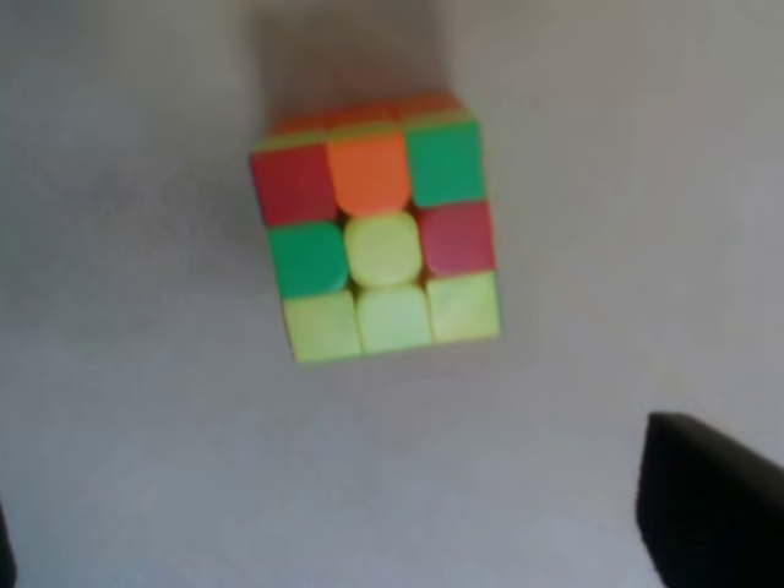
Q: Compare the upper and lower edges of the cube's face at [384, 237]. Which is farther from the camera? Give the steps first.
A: Normal (right, down, forward): x=0.06, y=0.30, z=-0.95
Result: lower
